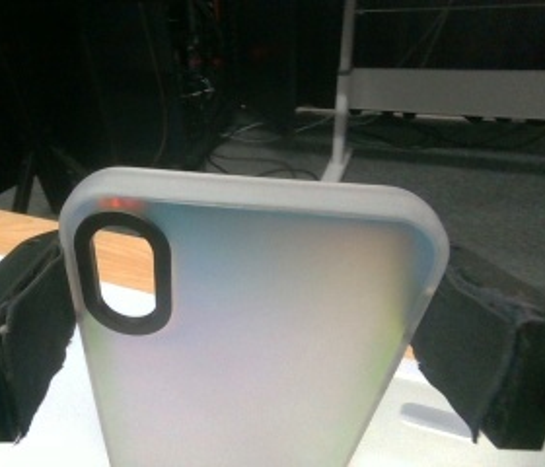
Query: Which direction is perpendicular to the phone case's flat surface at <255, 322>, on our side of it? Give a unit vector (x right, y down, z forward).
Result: (0.06, 0.50, -0.87)
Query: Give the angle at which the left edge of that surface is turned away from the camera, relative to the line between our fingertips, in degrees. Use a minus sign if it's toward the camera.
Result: 6
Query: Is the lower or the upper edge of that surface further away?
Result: Lower.
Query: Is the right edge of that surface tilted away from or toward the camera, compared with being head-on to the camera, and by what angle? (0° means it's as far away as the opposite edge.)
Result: Away by 1 deg.
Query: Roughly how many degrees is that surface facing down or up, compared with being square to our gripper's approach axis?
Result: Down by 13 deg.
